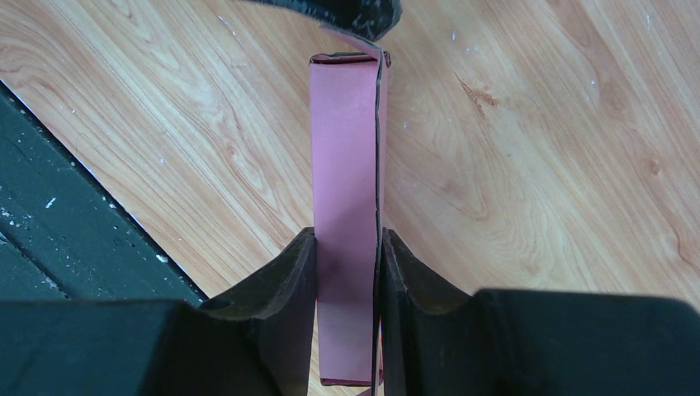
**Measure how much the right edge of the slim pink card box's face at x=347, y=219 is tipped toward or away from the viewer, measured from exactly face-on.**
7° toward

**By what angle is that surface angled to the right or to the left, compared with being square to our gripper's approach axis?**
7° left

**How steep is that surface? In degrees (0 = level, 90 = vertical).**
7°

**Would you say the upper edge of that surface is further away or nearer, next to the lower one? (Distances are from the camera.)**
nearer

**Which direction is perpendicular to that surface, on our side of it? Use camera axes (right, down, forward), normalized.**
[-0.10, 0.27, -0.96]

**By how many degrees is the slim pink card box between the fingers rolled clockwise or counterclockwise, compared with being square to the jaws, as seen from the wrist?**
1° CW

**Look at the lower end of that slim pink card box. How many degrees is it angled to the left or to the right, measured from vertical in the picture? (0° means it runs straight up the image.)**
0°

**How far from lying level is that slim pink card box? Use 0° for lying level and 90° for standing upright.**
3°

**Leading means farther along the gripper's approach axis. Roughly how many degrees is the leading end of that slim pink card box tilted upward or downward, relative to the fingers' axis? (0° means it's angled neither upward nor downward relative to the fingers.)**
55° up

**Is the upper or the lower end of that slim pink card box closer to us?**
upper

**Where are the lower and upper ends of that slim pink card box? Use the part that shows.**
x=346, y=384 and x=347, y=31

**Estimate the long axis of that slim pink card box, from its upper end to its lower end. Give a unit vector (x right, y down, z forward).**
[0.00, 0.96, 0.27]

